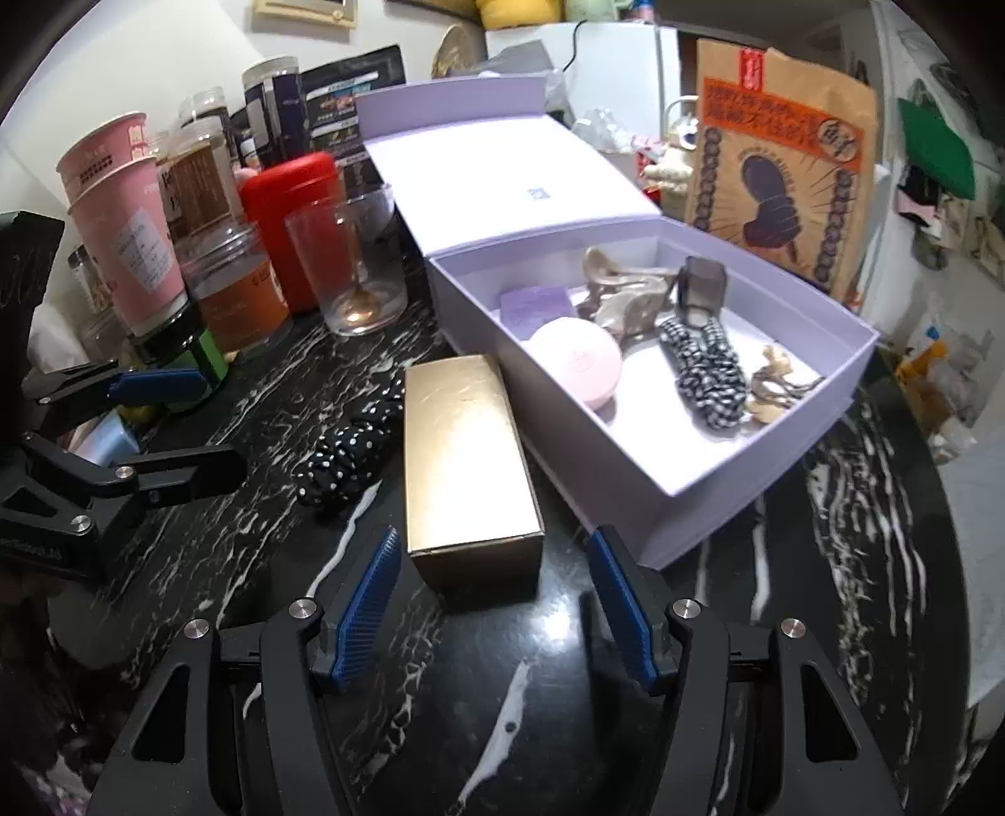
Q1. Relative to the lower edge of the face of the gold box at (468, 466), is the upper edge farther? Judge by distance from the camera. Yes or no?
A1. Yes

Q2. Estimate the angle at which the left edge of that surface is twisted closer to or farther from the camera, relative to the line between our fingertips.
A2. Farther from the camera by 5°

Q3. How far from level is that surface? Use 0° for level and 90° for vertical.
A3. 2°

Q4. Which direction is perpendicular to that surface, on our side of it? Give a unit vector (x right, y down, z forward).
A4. (-0.06, -0.72, -0.69)

